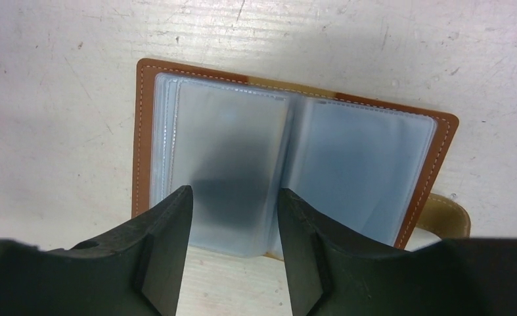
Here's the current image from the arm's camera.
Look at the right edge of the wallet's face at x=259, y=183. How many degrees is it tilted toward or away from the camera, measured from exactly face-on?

4 degrees toward the camera

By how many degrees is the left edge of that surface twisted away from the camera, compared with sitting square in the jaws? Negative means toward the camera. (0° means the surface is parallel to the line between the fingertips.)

7

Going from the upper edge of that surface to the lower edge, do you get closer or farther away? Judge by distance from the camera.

farther away

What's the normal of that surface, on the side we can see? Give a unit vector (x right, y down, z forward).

[-0.06, 0.29, -0.96]

